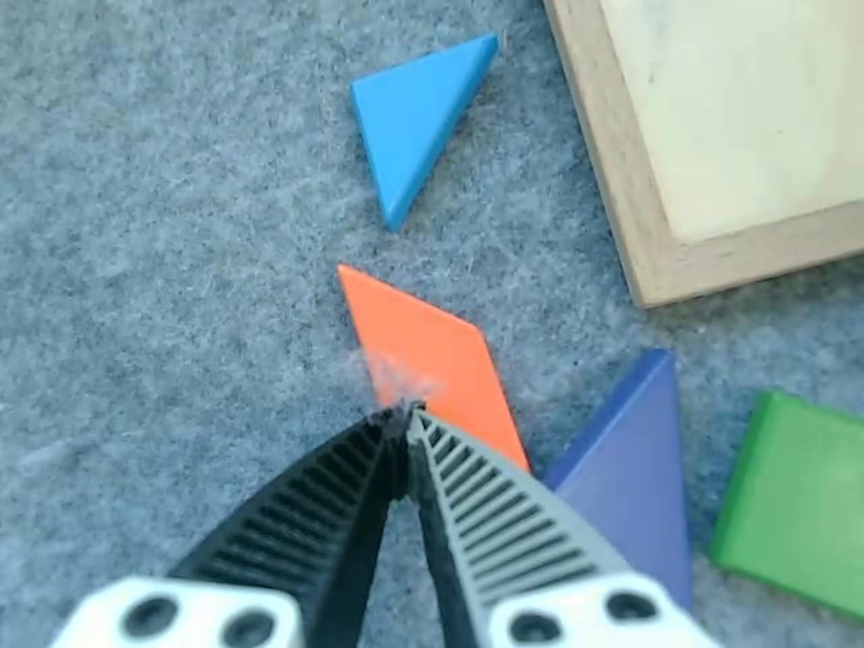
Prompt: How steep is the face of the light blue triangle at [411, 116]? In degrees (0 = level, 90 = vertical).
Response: 1 degree

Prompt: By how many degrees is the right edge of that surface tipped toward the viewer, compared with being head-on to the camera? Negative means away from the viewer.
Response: 11

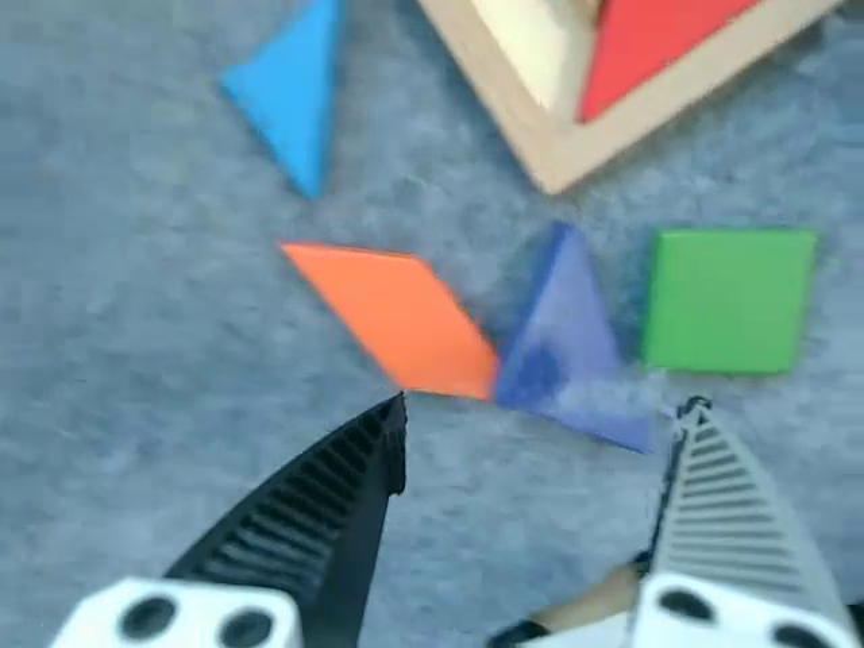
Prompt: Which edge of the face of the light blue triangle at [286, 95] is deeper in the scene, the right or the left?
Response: left

